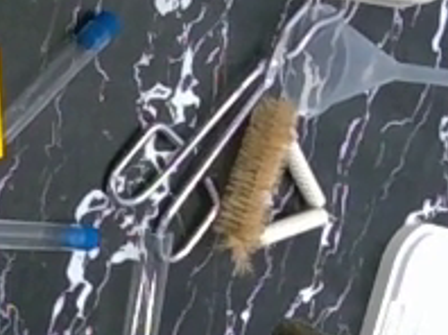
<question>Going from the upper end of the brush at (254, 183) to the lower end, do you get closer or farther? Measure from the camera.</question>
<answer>closer</answer>
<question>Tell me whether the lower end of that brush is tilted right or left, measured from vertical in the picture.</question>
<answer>left</answer>
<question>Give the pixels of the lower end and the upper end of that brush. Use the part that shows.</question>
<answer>(227, 268) and (281, 96)</answer>
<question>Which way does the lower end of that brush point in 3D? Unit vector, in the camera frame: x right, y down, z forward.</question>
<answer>x=-0.29, y=0.94, z=-0.16</answer>
